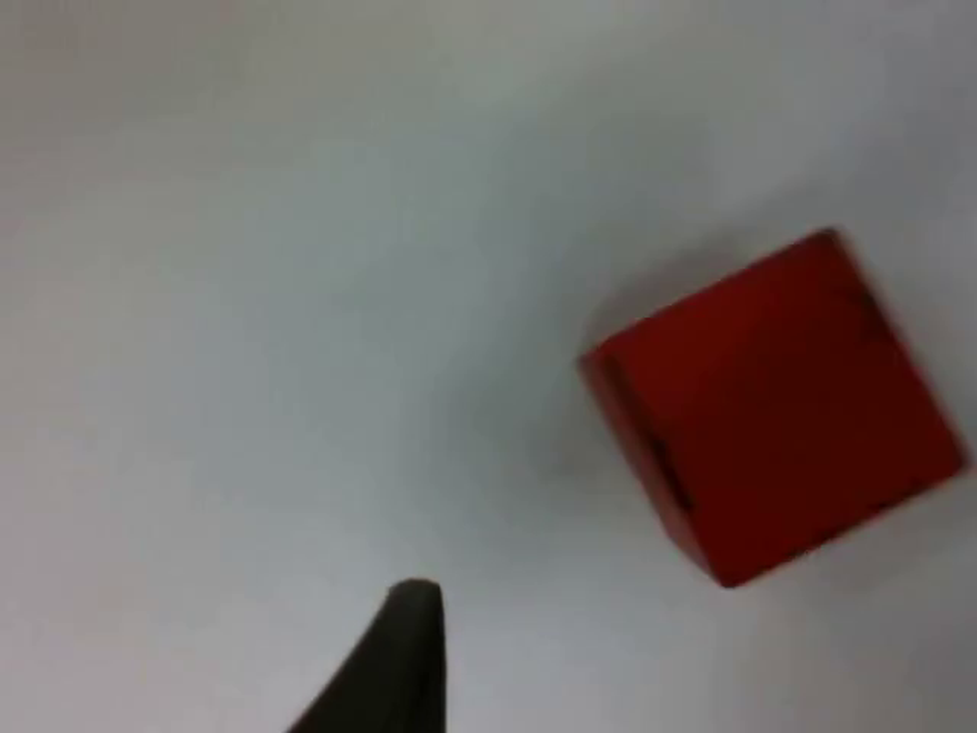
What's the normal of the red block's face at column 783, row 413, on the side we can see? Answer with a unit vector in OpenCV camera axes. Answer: (-0.05, -0.12, -0.99)
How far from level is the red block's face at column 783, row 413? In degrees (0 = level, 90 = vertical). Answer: 1°
